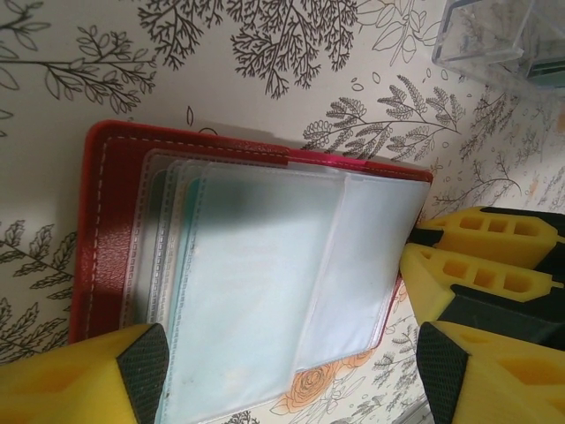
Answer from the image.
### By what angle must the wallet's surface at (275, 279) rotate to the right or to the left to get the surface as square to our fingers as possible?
turn it to the left by 38°

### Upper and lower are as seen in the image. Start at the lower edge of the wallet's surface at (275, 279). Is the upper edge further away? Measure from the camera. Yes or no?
no

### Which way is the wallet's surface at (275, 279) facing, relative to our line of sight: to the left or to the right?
to the right

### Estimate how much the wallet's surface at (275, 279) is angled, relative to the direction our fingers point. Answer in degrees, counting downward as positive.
2

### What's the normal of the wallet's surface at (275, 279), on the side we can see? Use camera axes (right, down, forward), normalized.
[0.61, 0.35, -0.71]

